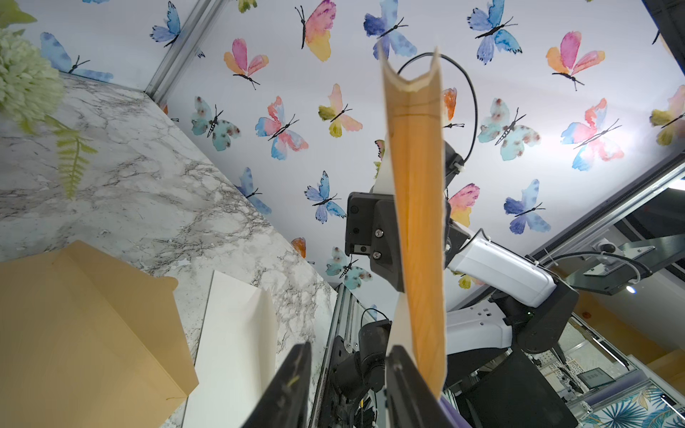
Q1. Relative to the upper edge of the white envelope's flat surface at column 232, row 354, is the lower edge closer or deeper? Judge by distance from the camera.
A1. Closer.

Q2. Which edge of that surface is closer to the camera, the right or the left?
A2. Left.

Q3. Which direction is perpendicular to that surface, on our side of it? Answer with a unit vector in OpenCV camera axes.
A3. (0.72, -0.64, -0.27)

